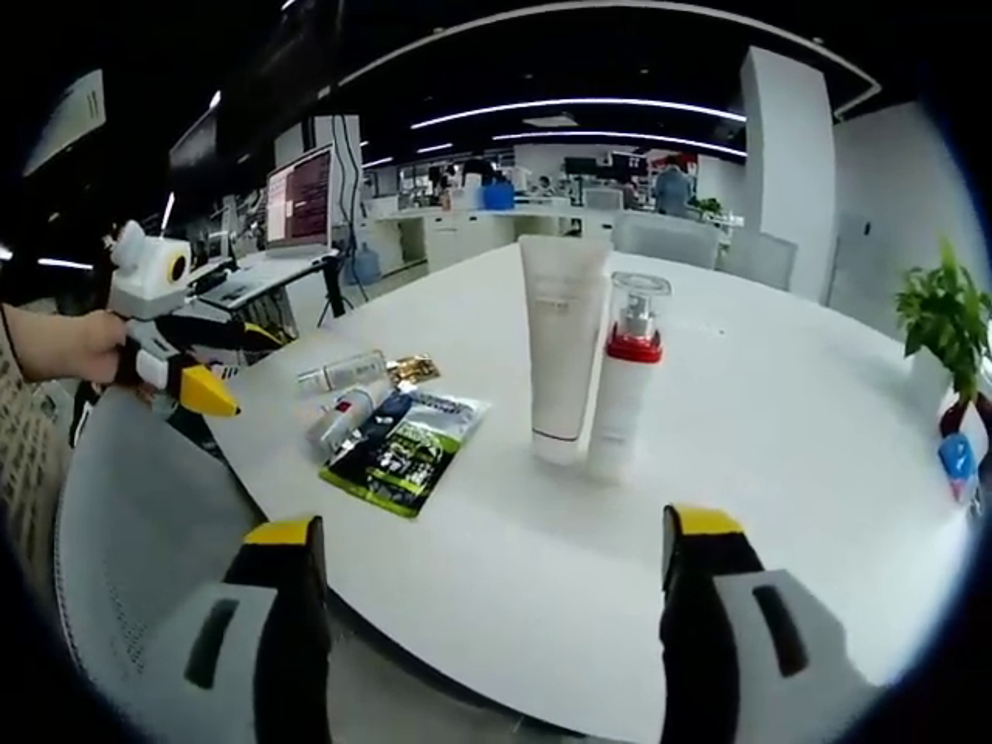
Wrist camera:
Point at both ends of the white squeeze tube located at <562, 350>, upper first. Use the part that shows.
<565, 236> and <554, 463>
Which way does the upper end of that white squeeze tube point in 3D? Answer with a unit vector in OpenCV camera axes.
x=-0.04, y=-0.88, z=-0.47
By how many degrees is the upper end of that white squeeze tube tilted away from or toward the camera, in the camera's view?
28° toward the camera
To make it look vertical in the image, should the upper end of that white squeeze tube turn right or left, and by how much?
Turn it 3° left
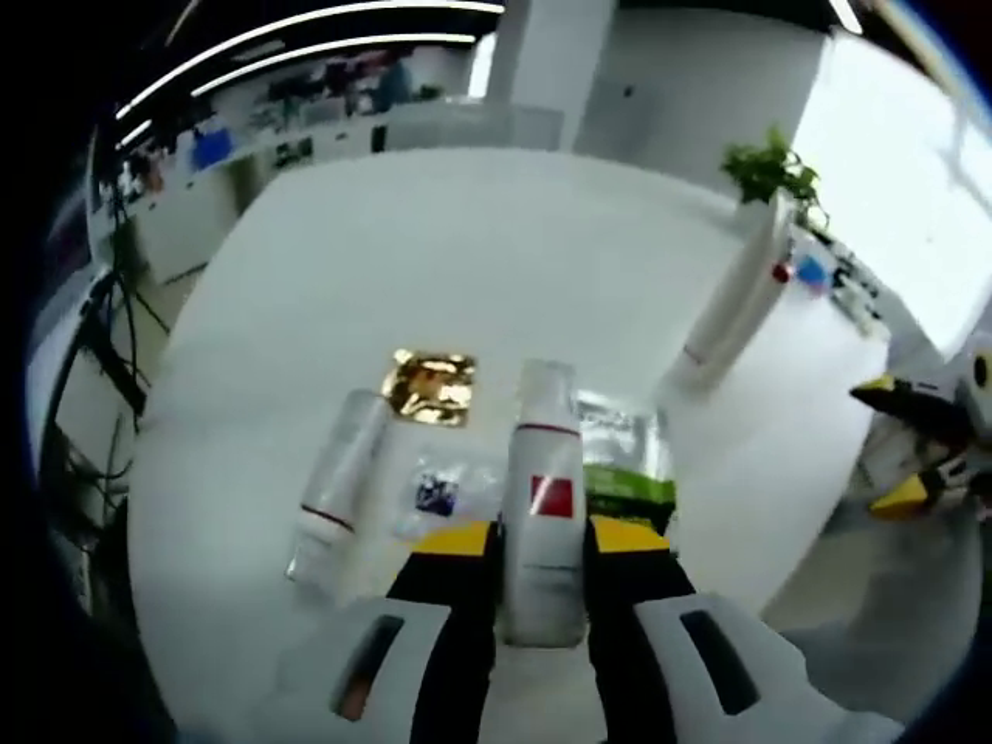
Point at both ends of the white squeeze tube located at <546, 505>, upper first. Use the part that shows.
<549, 361> and <539, 646>
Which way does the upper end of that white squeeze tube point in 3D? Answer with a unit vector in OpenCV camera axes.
x=0.12, y=-0.73, z=0.67
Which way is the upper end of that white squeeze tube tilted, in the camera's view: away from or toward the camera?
Away from the camera
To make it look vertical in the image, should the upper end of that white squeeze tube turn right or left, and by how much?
Turn it 2° left
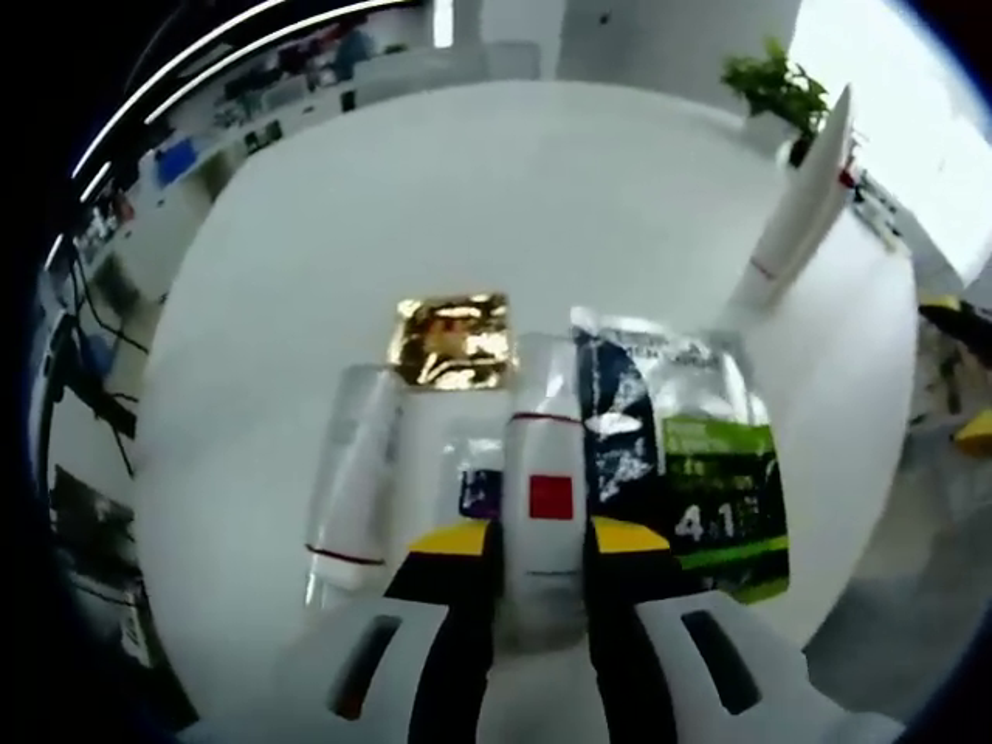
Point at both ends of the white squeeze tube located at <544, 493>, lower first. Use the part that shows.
<540, 650> and <545, 333>
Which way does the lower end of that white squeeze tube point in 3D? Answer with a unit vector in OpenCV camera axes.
x=-0.09, y=0.81, z=-0.58
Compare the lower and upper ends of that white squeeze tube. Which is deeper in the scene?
The upper end
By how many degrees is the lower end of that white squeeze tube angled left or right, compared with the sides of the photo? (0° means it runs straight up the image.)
1° left
